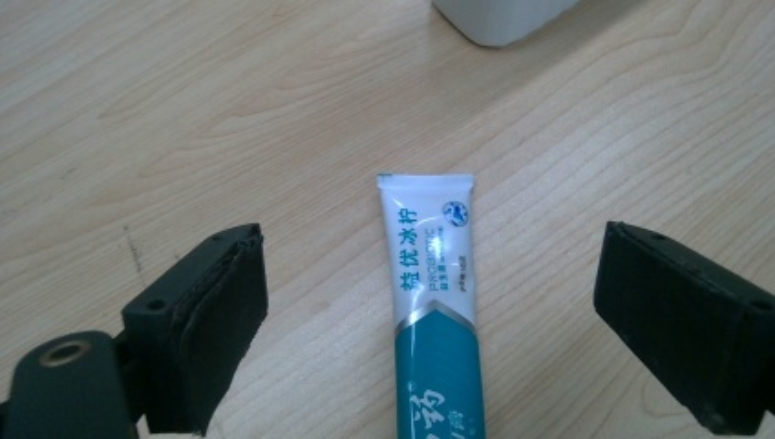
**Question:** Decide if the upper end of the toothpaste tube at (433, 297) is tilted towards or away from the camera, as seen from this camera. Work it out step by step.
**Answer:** Ends: upper (427, 171); lower (439, 438)
Axis, lower to upper (right, down, forward): x=0.00, y=-0.91, z=0.42
Result: Away from the camera

